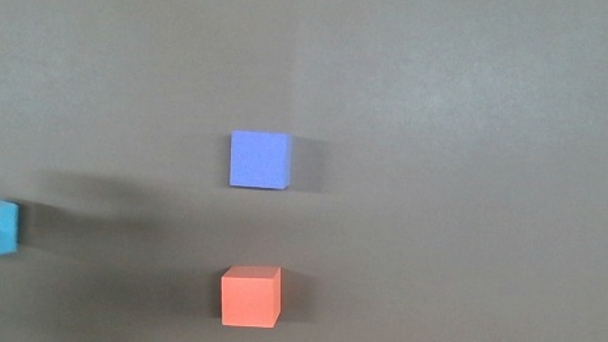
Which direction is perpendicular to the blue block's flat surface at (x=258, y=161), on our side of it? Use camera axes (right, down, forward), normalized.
x=-0.14, y=0.05, z=-0.99
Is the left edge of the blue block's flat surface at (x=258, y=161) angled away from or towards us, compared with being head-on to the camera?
away
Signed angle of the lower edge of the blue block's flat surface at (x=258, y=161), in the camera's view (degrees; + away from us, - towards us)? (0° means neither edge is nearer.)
2
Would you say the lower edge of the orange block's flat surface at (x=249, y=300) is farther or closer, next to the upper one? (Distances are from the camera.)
farther
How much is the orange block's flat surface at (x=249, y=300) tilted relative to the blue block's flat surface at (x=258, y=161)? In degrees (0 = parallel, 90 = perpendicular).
3°
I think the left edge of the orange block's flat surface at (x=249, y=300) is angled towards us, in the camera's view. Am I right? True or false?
false
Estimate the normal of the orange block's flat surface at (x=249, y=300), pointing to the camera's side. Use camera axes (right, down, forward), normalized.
x=-0.10, y=0.09, z=-0.99
